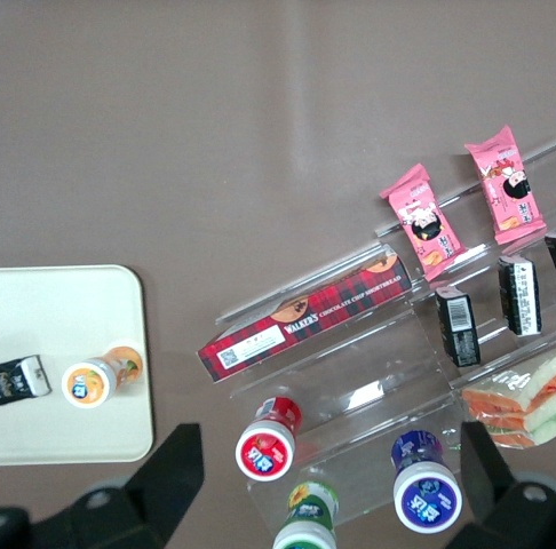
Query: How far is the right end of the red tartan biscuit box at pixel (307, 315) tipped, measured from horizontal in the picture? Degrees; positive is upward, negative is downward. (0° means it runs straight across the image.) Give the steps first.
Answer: Ends: right (405, 269); left (203, 365)
Result: 25
